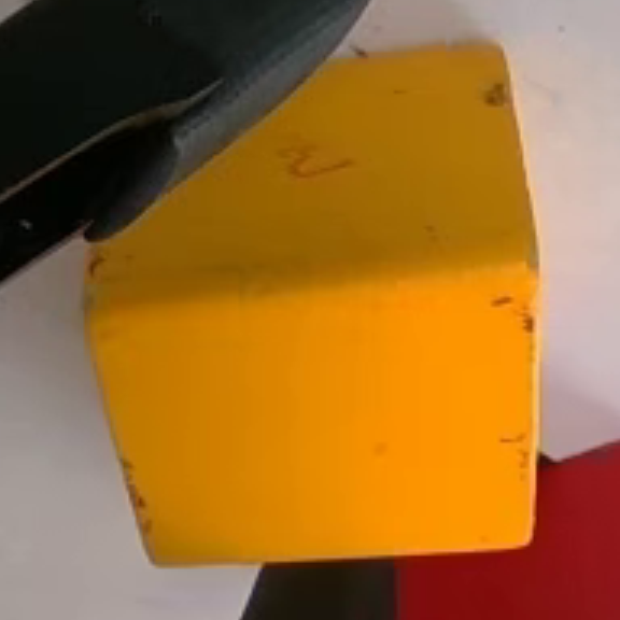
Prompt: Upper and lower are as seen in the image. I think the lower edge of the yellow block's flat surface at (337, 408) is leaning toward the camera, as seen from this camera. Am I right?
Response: no

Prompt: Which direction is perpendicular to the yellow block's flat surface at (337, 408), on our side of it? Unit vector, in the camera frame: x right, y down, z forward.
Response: x=-0.02, y=0.56, z=-0.83

